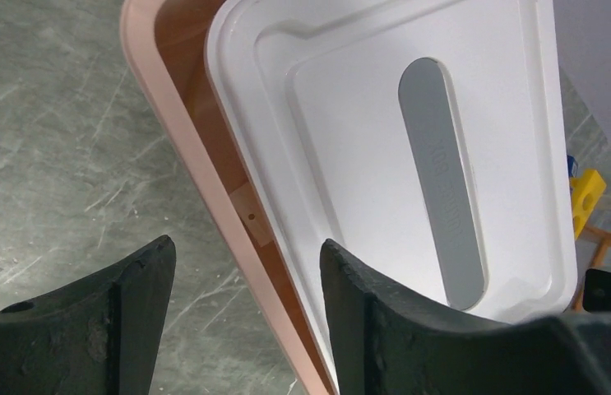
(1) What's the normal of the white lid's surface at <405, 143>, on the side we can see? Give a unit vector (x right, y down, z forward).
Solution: (0.44, 0.23, -0.87)
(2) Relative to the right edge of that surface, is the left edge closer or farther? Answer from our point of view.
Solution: Closer.
